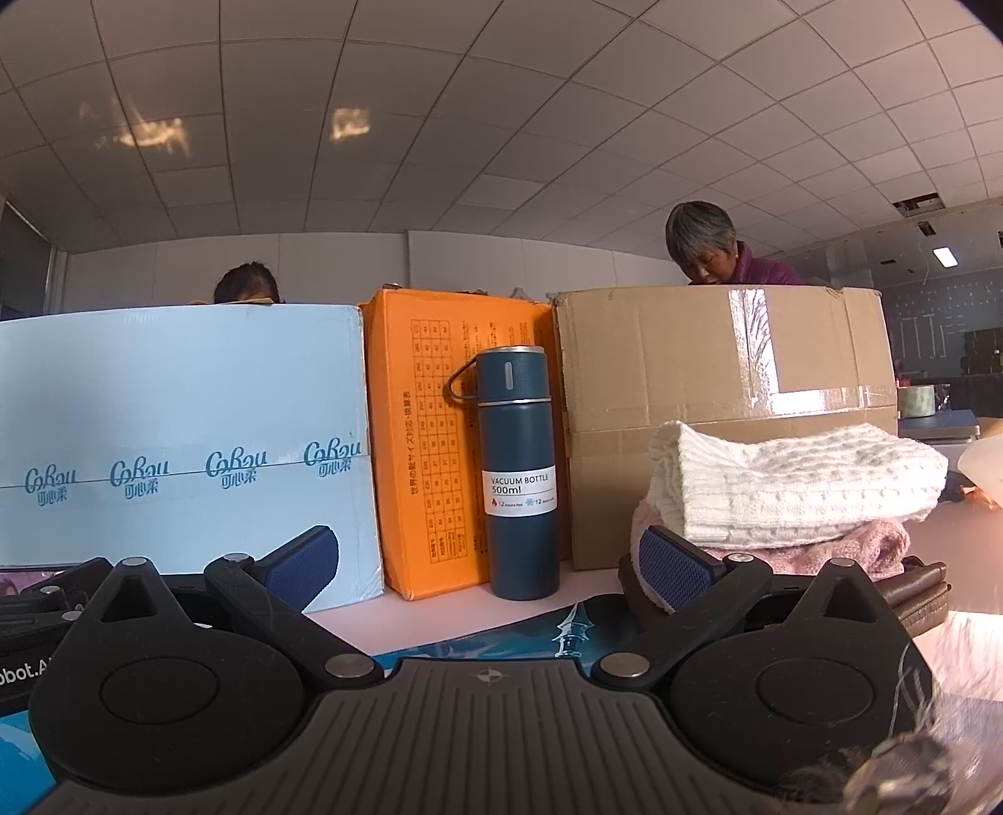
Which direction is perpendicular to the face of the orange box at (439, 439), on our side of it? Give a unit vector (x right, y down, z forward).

(0.54, -0.09, -0.84)

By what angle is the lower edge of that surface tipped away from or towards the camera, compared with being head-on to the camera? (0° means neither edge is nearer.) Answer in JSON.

{"direction": "towards", "degrees": 2}

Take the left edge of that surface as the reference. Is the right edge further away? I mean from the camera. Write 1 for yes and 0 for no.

1

